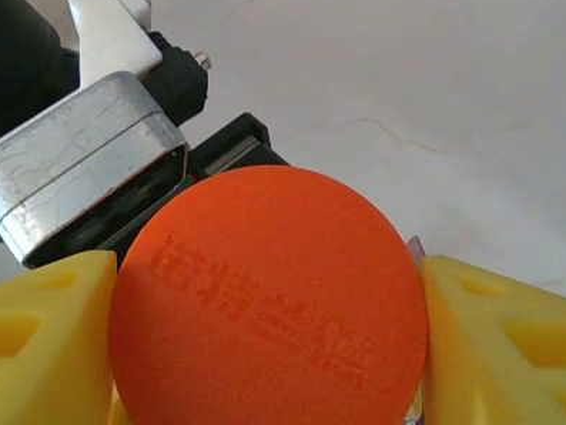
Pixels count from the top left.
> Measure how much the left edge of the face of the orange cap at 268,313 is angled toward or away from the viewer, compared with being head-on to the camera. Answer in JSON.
{"direction": "toward", "degrees": 2}
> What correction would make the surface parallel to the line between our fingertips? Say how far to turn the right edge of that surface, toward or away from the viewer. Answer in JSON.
{"turn": "toward", "degrees": 1}
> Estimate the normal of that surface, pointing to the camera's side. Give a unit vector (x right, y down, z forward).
x=0.05, y=-0.23, z=-0.97
